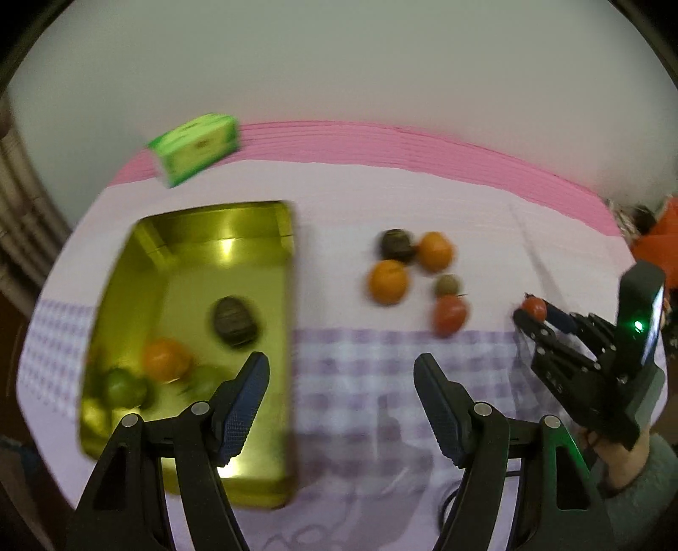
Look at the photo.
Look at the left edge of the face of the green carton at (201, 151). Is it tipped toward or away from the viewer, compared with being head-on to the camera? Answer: toward the viewer
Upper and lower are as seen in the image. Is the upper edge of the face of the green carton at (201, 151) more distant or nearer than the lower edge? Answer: nearer
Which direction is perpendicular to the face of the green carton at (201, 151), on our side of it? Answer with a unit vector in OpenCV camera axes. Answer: x=0.77, y=0.53, z=-0.35
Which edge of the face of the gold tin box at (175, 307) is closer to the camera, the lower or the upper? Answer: the lower edge
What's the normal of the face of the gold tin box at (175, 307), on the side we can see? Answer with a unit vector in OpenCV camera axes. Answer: x=0.07, y=-0.56, z=-0.82
